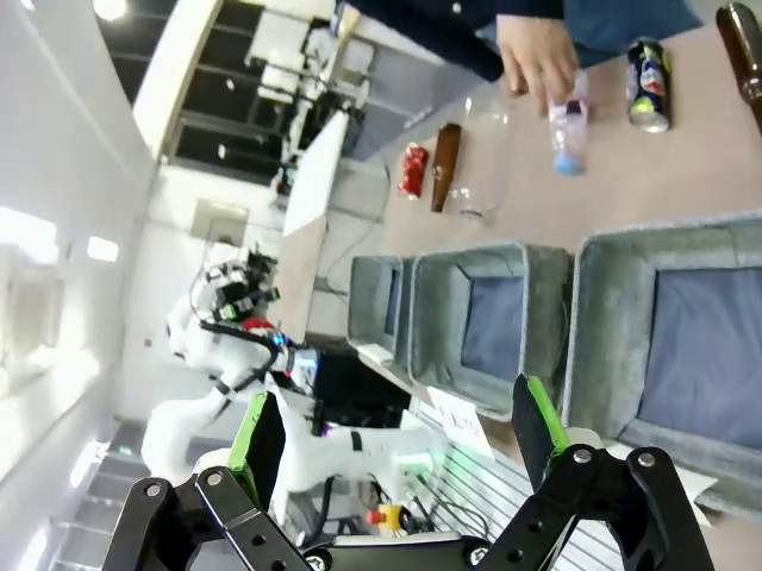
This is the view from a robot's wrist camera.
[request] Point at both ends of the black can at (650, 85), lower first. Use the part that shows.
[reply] (649, 131) and (648, 39)
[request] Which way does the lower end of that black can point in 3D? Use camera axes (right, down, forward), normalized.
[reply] (-0.20, 0.98, 0.02)
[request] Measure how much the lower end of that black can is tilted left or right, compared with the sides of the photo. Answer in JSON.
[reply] {"direction": "none", "degrees": 0}
